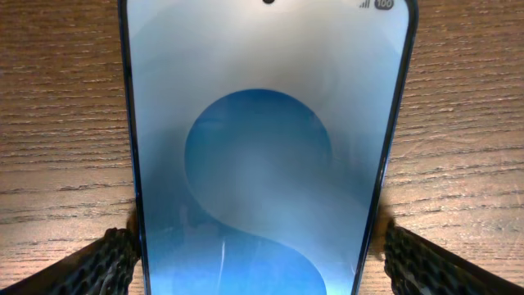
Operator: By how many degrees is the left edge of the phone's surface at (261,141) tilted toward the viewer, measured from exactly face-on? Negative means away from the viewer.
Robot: 0
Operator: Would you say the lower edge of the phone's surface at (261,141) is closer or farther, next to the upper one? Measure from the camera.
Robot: farther
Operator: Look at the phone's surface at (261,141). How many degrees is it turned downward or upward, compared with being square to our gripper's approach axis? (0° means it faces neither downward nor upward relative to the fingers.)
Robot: up by 10 degrees
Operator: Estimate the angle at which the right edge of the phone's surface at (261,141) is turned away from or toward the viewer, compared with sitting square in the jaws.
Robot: 0 degrees
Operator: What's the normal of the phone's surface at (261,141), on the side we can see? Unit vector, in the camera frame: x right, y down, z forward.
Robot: x=0.00, y=0.28, z=-0.96
